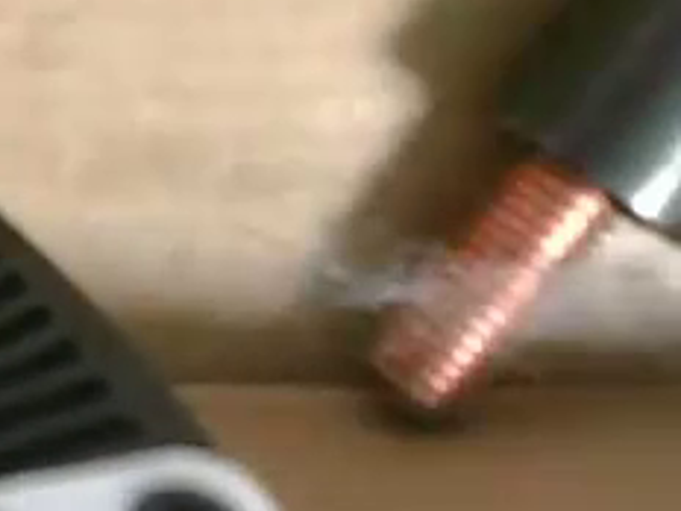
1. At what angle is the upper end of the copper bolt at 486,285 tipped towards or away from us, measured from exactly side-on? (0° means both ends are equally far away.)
6° towards us.
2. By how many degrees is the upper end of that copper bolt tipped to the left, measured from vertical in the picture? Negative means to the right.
-38
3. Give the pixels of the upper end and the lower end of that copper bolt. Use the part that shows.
575,172 and 397,398
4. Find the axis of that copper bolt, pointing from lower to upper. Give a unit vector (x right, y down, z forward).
(0.60, -0.78, -0.14)
